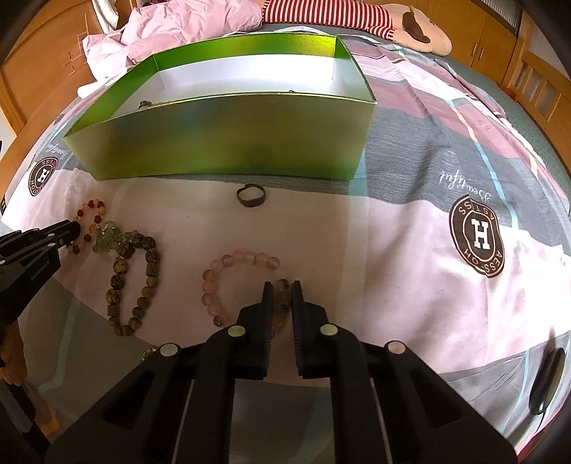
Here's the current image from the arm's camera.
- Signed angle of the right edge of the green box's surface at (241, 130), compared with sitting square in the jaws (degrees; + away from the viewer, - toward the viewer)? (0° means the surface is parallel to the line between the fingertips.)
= -5
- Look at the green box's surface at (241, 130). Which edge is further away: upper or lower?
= lower
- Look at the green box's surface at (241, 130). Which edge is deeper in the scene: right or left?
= left
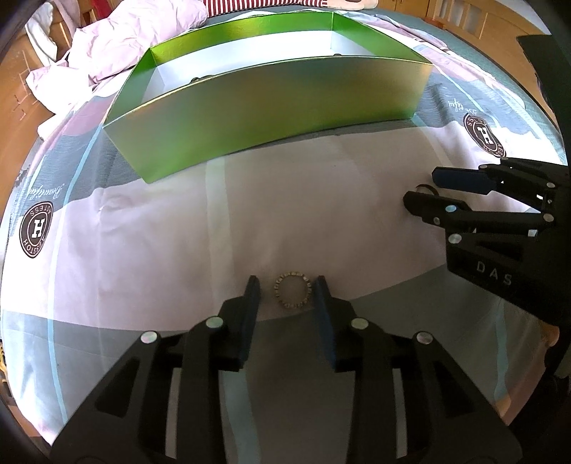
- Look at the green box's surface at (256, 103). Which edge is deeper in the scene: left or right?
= right
